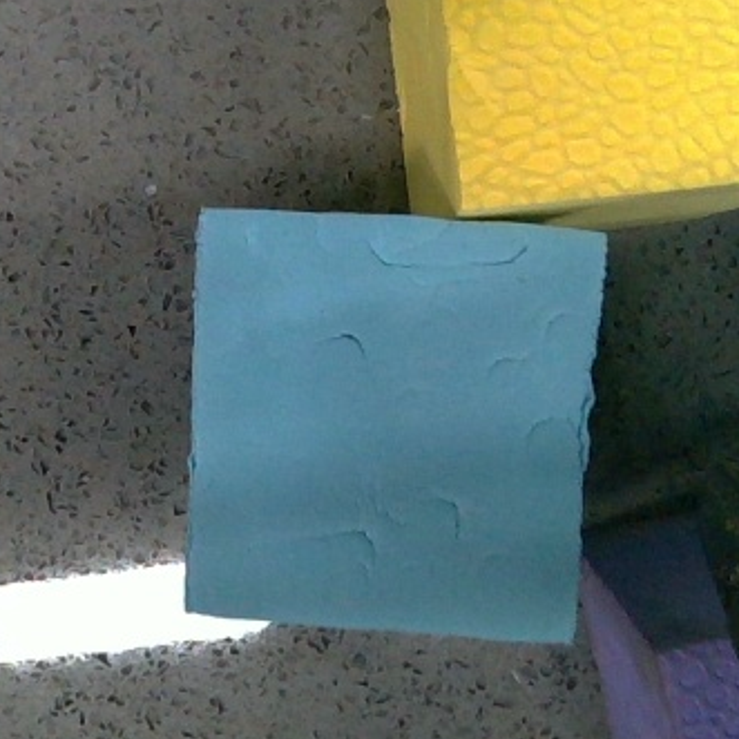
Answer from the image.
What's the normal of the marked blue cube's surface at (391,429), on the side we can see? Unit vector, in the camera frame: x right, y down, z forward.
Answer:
x=0.07, y=0.07, z=-0.99
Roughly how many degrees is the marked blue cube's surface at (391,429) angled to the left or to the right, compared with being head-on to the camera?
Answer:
Right by 5 degrees
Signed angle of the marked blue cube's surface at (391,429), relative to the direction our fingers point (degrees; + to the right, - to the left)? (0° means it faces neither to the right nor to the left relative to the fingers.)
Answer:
-5
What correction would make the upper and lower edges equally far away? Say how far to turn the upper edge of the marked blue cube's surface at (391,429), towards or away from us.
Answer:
Turn it away from us by 8 degrees
